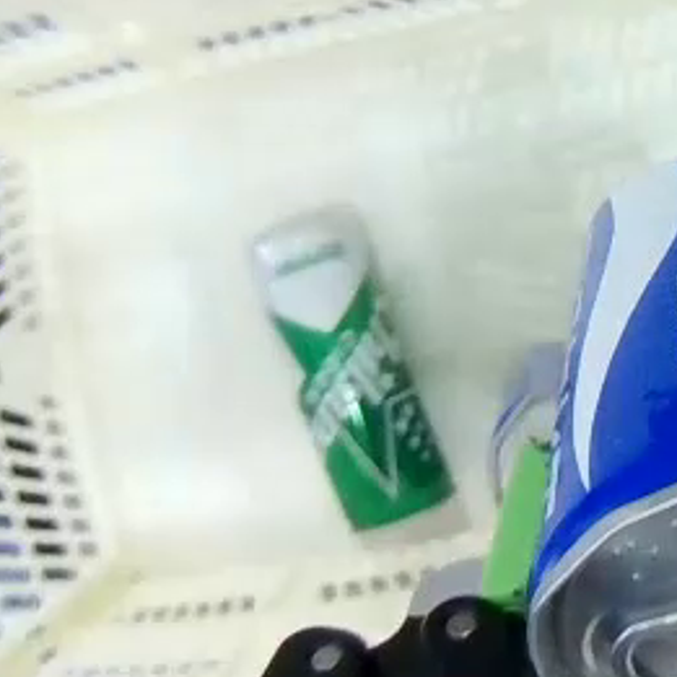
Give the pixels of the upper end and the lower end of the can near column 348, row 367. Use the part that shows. column 297, row 216 and column 407, row 515
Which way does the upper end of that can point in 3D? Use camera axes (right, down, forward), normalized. [-0.33, -0.94, -0.02]
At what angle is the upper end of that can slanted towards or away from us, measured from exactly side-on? Towards us by 3 degrees.
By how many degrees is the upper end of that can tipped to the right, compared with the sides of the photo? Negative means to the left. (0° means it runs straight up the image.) -20
